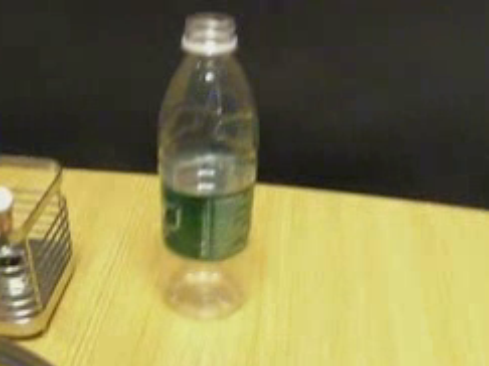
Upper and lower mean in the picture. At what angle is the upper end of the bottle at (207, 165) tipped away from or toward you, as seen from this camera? Toward me by 21 deg
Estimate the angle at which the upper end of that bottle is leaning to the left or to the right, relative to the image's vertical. 0 deg
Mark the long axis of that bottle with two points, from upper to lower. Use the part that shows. (207, 14) and (205, 316)
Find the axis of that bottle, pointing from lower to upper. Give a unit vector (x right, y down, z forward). x=0.03, y=-0.93, z=-0.36
